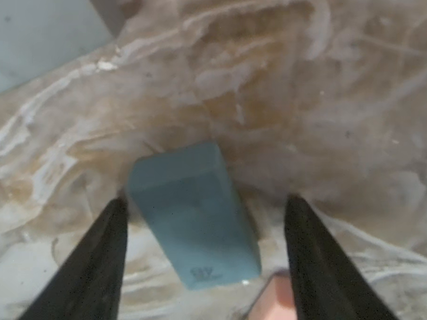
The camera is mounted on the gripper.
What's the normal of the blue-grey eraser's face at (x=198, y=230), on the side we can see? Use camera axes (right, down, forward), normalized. [0.00, 0.71, -0.70]
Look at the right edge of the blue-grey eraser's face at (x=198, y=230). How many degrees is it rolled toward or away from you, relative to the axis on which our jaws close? 0 degrees
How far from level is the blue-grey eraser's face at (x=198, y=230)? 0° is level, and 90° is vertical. 1 degree
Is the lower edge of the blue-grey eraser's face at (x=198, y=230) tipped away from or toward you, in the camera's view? away
